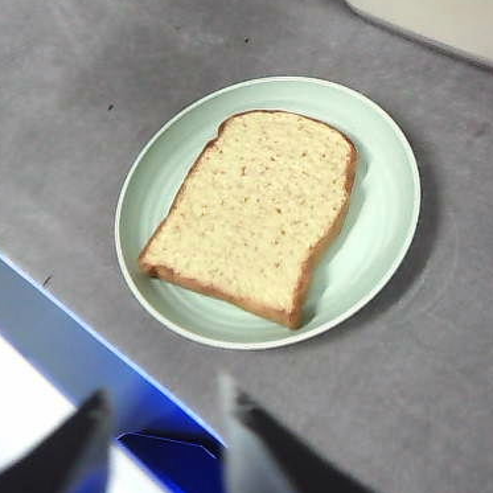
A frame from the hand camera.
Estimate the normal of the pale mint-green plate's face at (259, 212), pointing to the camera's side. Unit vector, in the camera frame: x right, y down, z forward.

x=-0.18, y=-0.46, z=-0.87

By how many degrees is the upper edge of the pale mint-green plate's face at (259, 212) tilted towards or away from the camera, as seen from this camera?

Away from the camera by 31°

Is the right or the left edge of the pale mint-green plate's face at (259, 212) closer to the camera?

The right edge

